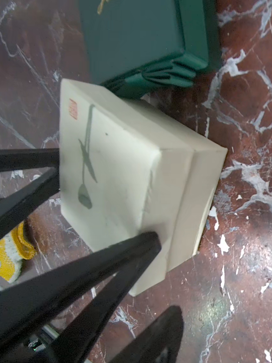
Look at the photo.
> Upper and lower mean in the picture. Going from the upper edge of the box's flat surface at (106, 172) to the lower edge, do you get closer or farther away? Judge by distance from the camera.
farther away
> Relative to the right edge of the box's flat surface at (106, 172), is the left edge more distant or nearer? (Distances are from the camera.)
more distant
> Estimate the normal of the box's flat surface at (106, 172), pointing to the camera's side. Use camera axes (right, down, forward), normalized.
(-0.86, 0.14, -0.50)
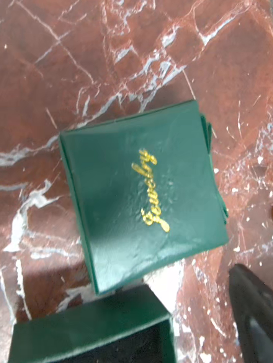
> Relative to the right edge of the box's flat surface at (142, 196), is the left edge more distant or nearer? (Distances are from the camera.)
nearer
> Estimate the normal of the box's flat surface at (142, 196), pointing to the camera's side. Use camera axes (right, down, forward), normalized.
(0.34, 0.10, -0.94)
